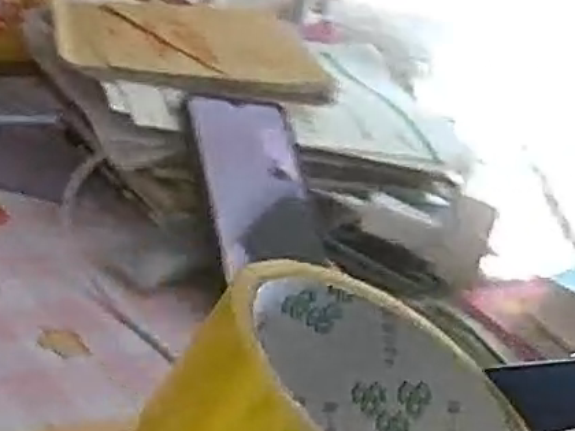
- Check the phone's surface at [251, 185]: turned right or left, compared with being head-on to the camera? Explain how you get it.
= Normal (right, down, forward): x=0.50, y=-0.48, z=-0.72
Result: Right.
